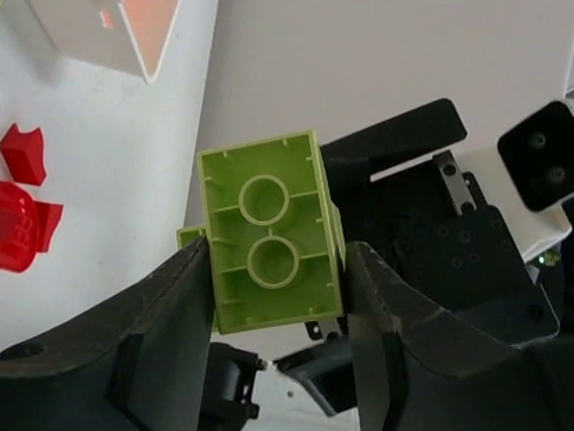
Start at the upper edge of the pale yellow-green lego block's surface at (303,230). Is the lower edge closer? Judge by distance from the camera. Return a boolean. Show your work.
Normal (right, down, forward): (-0.15, -0.18, -0.97)
Result: true

